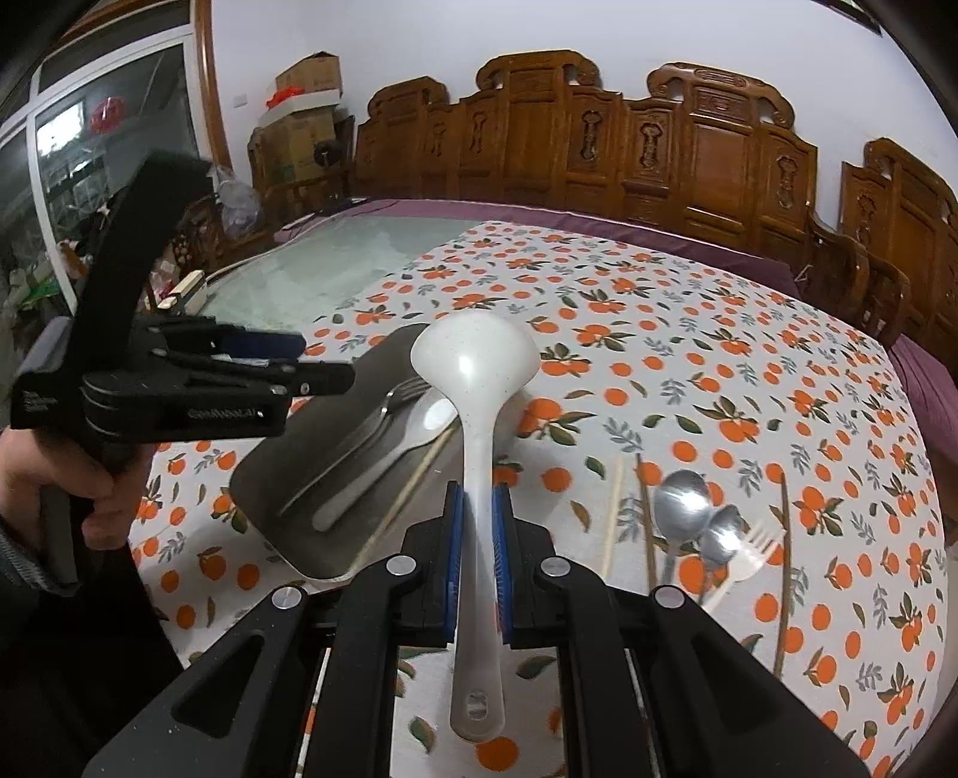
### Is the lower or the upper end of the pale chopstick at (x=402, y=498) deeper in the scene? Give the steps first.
Ends: upper (x=453, y=423); lower (x=351, y=572)
Axis, lower to upper (right, down, forward): [0.43, -0.63, 0.64]
Result: Upper.

